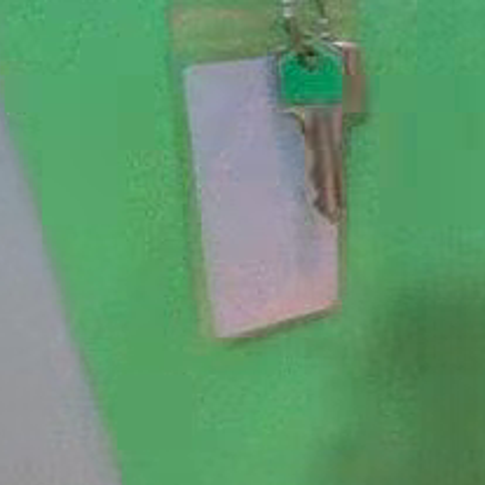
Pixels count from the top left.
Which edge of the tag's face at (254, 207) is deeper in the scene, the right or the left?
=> the right edge
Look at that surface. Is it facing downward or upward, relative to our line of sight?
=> downward
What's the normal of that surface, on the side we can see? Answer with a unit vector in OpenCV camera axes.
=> x=0.43, y=0.19, z=-0.88
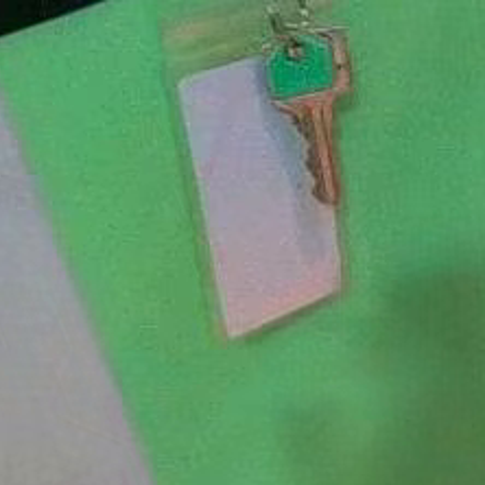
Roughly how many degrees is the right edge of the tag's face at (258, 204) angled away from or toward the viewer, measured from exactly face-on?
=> 26 degrees away from the viewer
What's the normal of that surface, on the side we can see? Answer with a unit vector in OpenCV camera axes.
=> x=0.42, y=0.14, z=-0.90
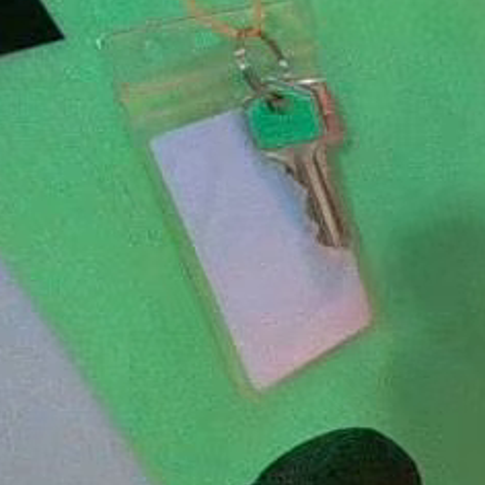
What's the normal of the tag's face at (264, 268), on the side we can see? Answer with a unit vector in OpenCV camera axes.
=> x=0.42, y=0.17, z=-0.89
